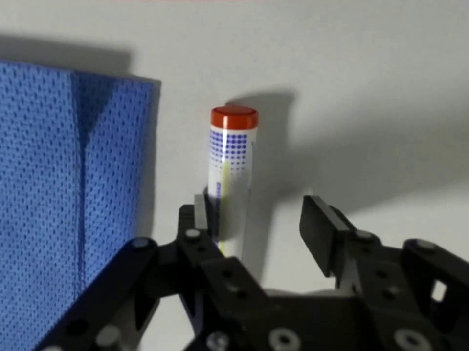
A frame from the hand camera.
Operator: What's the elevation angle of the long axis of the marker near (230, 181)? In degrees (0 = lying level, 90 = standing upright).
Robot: 3°
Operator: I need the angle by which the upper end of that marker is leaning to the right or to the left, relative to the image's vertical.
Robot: 2° to the right
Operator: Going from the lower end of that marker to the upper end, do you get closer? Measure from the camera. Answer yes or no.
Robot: Yes
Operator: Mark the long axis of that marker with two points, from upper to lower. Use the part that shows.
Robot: (232, 105) and (227, 257)
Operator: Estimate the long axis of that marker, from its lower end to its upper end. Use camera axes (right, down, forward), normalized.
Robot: x=0.03, y=-0.91, z=-0.41
